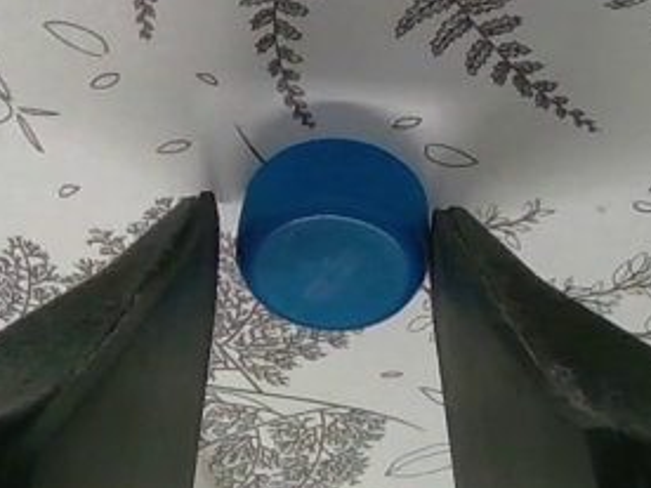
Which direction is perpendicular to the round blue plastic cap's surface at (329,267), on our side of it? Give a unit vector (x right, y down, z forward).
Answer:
[-0.05, 0.65, -0.75]
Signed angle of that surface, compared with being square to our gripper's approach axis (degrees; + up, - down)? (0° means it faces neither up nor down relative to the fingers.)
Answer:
18
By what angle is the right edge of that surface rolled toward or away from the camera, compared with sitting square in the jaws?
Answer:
Toward the camera by 2 degrees
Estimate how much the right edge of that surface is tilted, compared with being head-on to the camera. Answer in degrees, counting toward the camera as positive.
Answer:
4
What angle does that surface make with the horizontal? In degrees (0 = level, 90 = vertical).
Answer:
3 degrees
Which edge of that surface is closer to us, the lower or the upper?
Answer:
The upper edge
